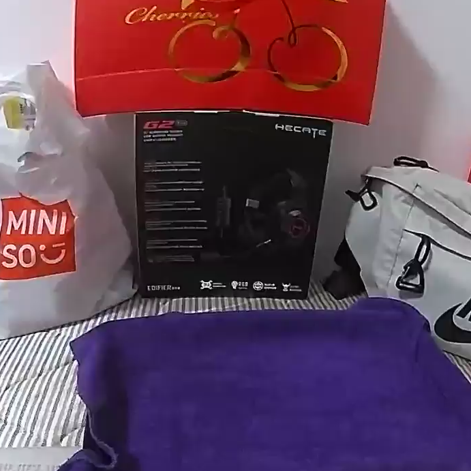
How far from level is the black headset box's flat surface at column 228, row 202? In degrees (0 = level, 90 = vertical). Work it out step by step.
Normal (right, down, forward): [0.08, 0.32, -0.95]
Up: [0.04, -0.96, -0.29]
Result: 89 degrees
